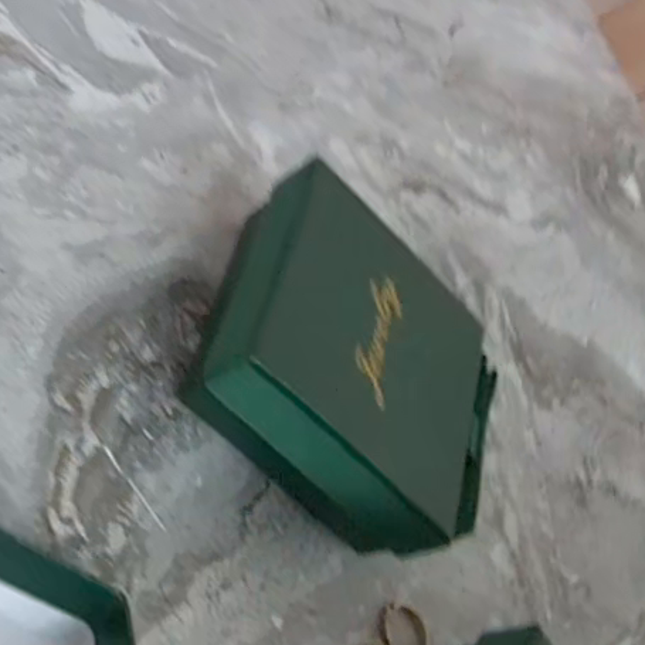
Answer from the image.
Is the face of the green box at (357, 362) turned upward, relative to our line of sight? yes
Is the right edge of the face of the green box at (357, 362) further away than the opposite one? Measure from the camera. yes
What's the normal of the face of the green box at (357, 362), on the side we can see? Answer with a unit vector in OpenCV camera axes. (0.72, -0.35, -0.59)
